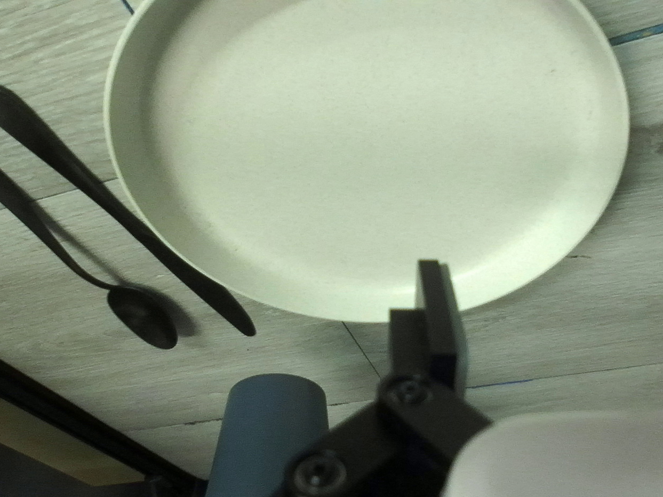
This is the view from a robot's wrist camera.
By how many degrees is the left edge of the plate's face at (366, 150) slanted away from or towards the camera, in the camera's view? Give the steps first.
Normal (right, down, forward): x=-0.07, y=0.75, z=-0.66
Result: Away from the camera by 3°.

